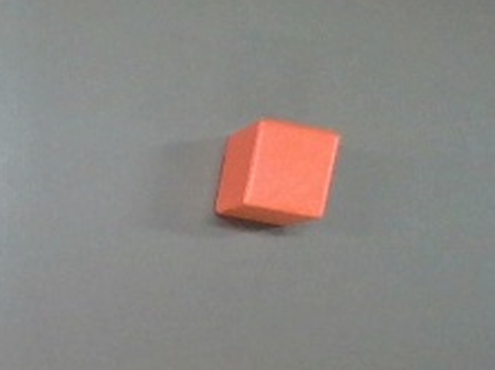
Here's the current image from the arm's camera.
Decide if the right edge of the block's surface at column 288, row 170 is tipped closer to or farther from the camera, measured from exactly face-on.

farther from the camera

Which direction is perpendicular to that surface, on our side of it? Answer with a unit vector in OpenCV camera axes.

(0.38, -0.10, -0.92)

